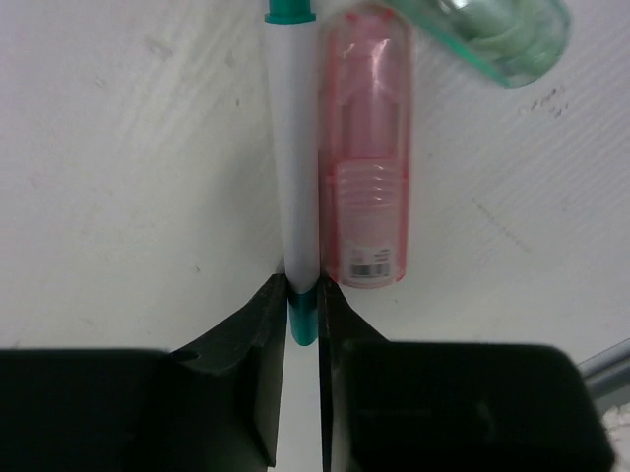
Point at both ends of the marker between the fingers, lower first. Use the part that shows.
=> x=306, y=344 and x=288, y=0
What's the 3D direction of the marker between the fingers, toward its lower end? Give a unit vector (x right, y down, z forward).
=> (0.02, 0.80, 0.59)
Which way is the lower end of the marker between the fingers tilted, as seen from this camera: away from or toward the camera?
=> Away from the camera
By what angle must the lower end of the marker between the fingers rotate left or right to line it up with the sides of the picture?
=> Turn it 3 degrees left
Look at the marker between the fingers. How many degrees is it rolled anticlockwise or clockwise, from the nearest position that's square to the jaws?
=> 0 degrees
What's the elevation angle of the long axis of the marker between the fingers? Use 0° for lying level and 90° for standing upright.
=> 2 degrees
